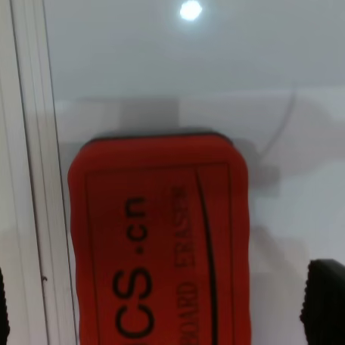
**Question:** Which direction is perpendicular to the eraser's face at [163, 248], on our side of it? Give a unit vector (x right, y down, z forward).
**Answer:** x=0.09, y=0.19, z=-0.98

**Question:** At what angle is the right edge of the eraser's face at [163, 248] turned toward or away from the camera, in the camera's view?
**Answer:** Away by 4 deg

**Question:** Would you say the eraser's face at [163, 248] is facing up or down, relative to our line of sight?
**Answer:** Down

